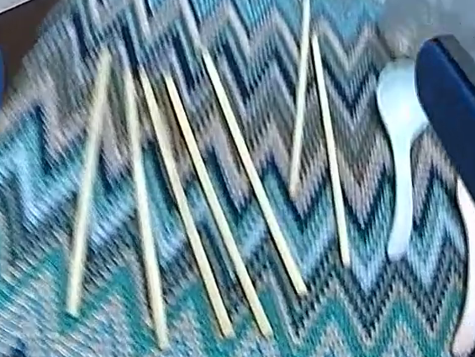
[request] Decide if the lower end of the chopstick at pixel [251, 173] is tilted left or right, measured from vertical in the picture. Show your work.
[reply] Ends: lower [302, 296]; upper [203, 46]
Result: right
